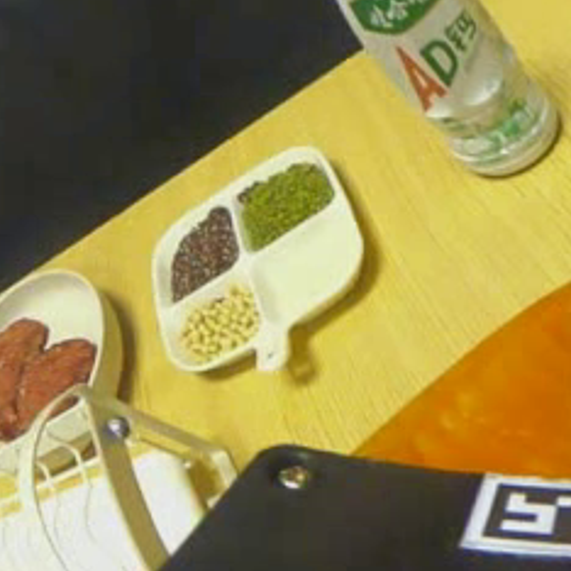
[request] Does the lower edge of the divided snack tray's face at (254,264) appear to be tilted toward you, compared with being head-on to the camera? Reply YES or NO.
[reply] YES
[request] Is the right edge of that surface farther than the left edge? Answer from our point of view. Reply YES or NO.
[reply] NO
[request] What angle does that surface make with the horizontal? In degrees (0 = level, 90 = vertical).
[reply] 5 degrees
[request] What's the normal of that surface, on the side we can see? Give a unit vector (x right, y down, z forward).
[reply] x=-0.62, y=-0.50, z=-0.61
